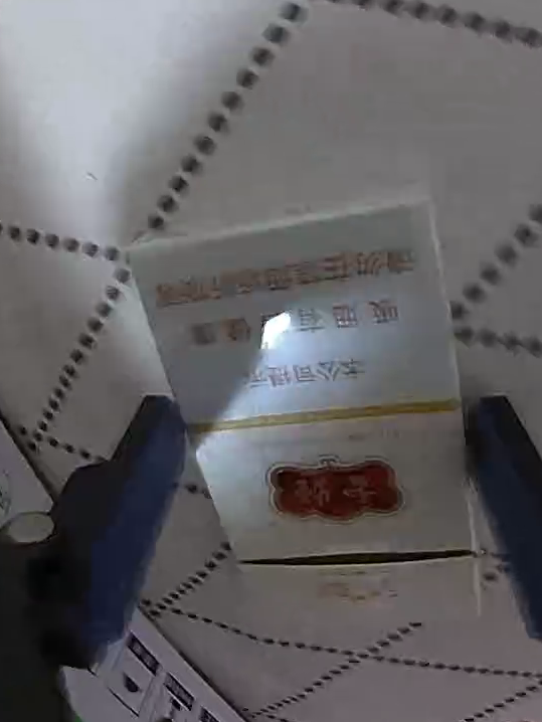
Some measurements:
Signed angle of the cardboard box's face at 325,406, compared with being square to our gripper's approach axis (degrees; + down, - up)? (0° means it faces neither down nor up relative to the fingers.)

2

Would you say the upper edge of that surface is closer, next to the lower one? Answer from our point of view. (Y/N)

Y

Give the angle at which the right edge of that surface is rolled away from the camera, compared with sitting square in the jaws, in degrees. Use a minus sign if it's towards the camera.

-7

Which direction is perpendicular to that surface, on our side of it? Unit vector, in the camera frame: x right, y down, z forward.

(-0.19, 0.47, -0.86)

